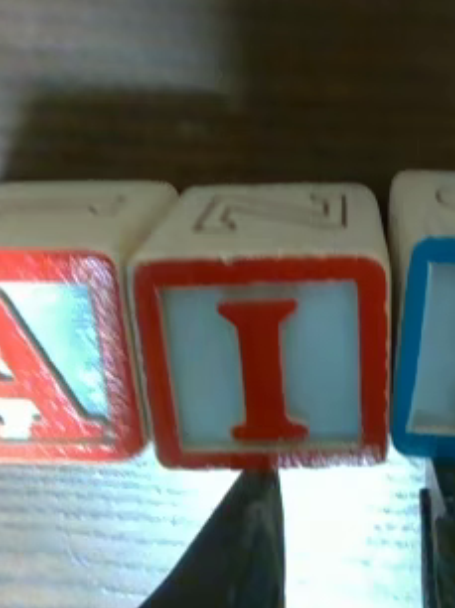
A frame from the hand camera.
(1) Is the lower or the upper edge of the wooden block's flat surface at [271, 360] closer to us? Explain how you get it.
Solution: Normal (right, down, forward): x=-0.16, y=0.40, z=-0.90
Result: upper
